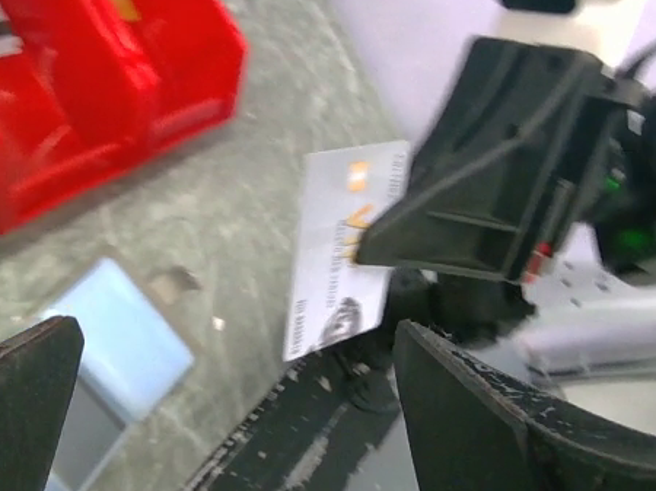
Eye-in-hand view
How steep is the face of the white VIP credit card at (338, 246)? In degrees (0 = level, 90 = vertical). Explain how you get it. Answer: Normal (right, down, forward): [0.69, 0.34, -0.64]
Up: [0.75, -0.29, -0.60]
Result: 37°
